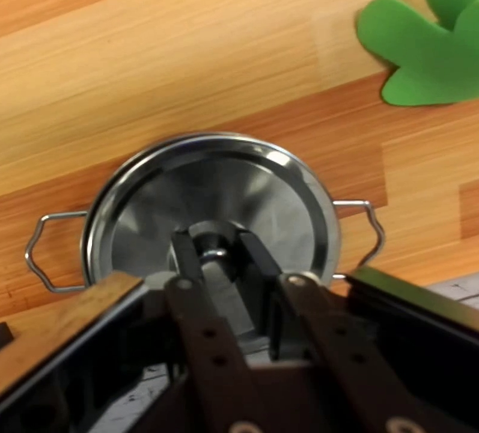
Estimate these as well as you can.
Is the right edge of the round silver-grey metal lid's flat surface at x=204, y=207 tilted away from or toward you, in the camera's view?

away

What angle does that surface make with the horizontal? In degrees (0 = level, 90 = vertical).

2°

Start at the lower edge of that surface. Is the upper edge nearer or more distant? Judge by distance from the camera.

nearer

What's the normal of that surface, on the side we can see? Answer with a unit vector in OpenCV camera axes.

[0.21, 0.37, -0.91]

